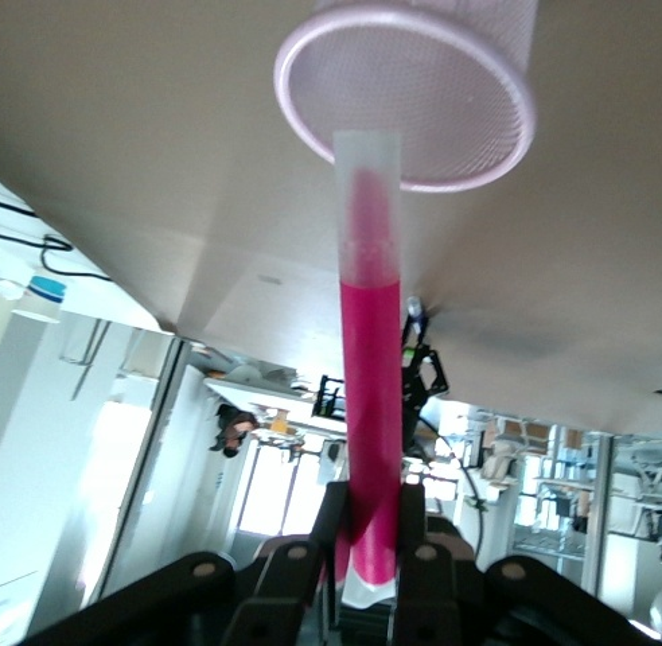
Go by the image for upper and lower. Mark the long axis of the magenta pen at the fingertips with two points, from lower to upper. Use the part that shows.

(376, 591) and (367, 131)

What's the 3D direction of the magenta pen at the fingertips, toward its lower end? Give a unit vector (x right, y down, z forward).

(0.04, 0.96, 0.28)

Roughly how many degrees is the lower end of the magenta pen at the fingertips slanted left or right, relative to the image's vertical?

Right by 1°

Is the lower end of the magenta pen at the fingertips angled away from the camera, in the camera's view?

Yes

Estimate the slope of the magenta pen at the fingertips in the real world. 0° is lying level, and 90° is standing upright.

55°

